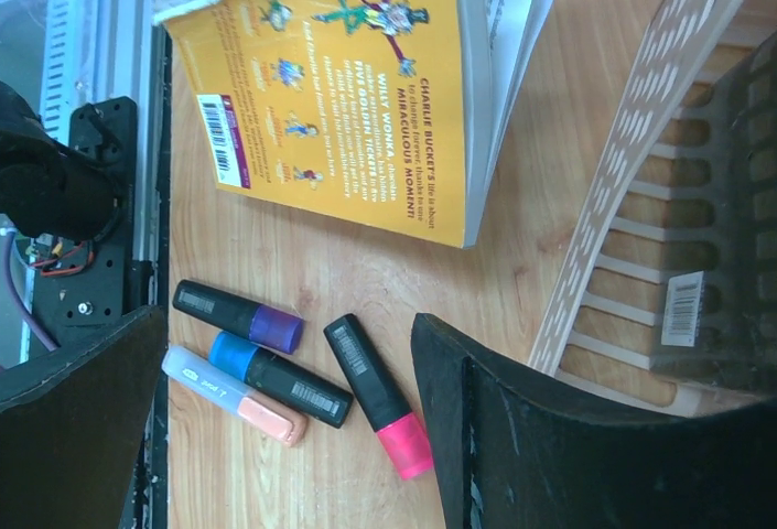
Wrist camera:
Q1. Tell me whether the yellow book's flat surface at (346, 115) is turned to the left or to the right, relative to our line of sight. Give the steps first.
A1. Normal (right, down, forward): [-0.57, 0.49, -0.66]
Result: to the left

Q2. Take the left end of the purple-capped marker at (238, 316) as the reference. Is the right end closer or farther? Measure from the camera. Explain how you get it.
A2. Ends: right (300, 340); left (175, 291)
Axis, left to right (right, down, forward): [0.93, 0.27, -0.24]
Result: closer

